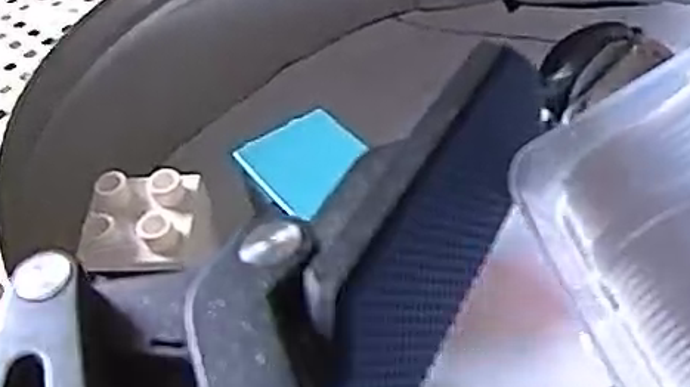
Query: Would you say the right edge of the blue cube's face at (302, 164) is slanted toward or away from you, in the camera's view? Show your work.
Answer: Normal (right, down, forward): (-0.21, -0.74, -0.64)
Result: Toward me.
